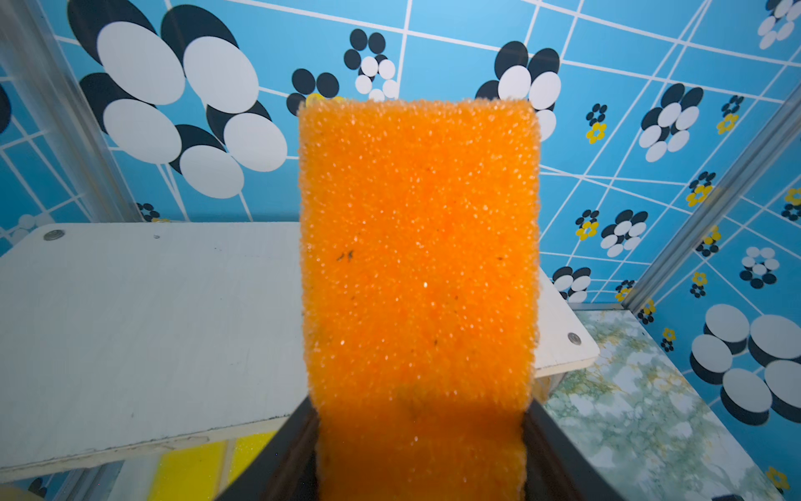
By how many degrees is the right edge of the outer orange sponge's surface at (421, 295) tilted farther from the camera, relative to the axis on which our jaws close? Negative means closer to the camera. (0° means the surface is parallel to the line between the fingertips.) 2
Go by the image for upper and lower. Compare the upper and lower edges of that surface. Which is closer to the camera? upper
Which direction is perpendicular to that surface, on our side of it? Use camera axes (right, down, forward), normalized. x=-0.01, y=0.07, z=-1.00
